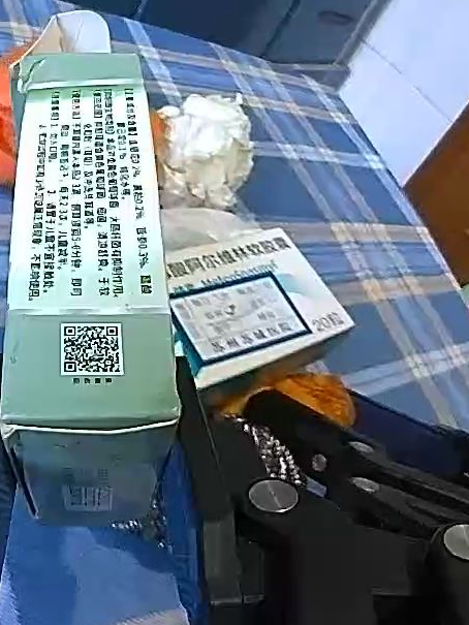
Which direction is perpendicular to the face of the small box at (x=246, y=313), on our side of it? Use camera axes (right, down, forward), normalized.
[0.41, -0.60, -0.69]
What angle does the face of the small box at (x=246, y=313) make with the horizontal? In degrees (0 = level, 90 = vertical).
5°
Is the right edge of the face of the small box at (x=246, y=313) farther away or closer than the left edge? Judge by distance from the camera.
farther away
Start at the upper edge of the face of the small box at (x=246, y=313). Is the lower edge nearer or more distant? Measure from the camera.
nearer
